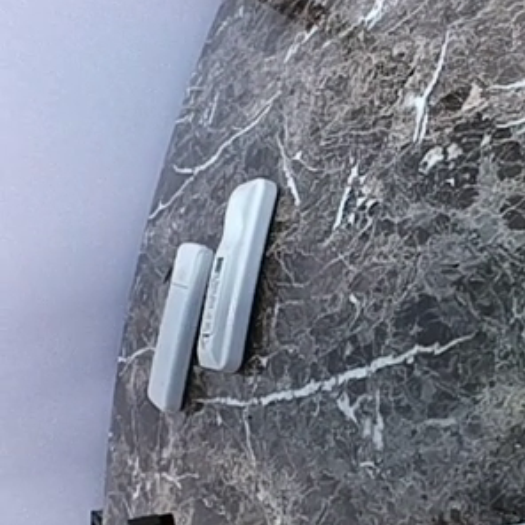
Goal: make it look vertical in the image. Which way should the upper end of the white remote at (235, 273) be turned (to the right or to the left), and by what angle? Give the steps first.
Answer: Ends: upper (258, 177); lower (216, 370)
Result: turn it 12° left
